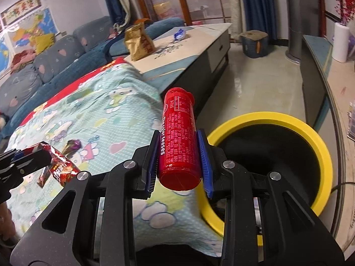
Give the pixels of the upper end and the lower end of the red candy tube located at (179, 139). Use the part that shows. (178, 87) and (179, 190)
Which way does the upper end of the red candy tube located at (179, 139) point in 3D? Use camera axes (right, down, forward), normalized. (0.00, -0.72, 0.69)
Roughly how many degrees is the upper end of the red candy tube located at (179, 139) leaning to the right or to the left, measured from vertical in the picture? 1 deg left
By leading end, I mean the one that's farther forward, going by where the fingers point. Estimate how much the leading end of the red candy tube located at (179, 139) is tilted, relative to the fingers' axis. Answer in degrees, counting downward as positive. -19
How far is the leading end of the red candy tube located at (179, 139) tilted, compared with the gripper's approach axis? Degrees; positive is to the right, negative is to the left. 0
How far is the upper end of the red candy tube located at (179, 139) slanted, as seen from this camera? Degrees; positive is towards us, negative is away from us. -47
